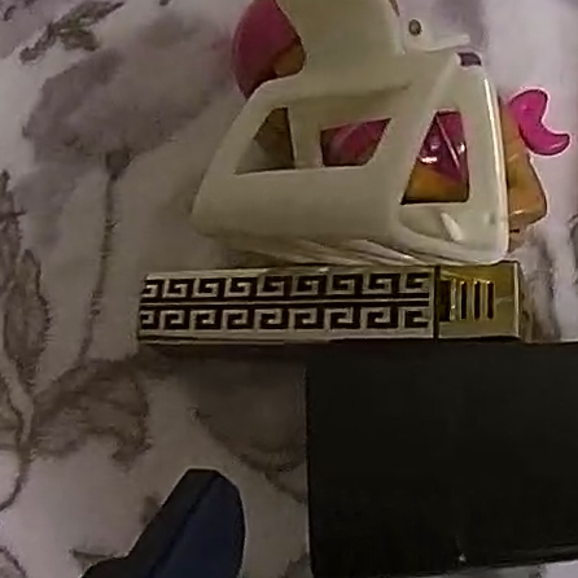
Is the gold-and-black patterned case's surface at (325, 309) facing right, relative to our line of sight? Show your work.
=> Normal (right, down, forward): (-0.36, -0.26, -0.90)
Result: no
